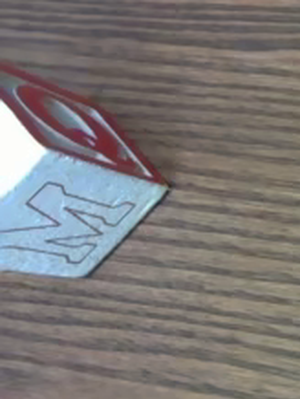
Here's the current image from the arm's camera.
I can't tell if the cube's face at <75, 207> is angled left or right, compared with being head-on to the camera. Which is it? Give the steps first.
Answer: Normal (right, down, forward): [0.48, 0.64, -0.60]
Result: Right
